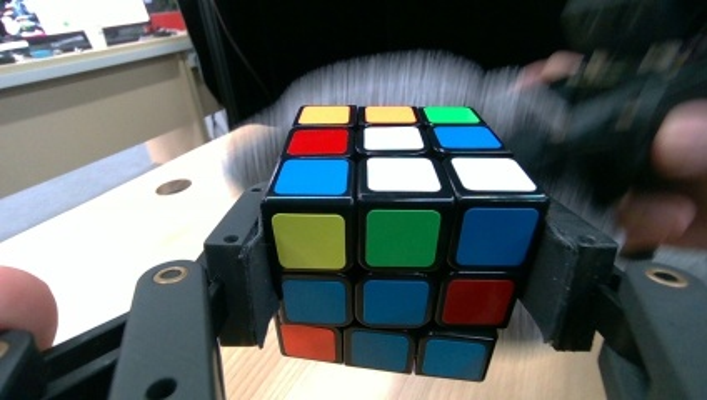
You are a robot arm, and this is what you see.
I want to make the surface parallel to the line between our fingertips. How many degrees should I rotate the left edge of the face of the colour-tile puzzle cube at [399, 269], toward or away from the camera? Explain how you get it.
Normal (right, down, forward): x=-0.04, y=0.46, z=-0.89
Line between the fingertips: x=1.00, y=0.00, z=0.00
Result: Turn it toward the camera by 2 degrees

